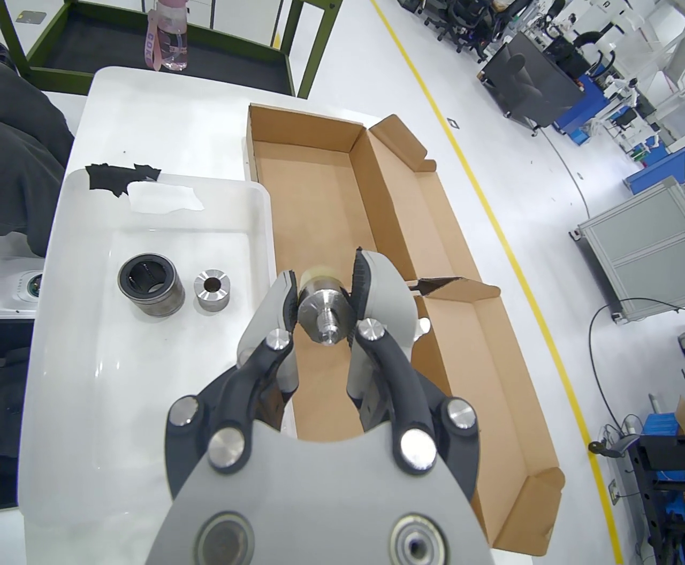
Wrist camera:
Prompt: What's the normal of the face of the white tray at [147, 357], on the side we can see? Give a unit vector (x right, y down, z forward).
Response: (0.40, -0.34, -0.85)

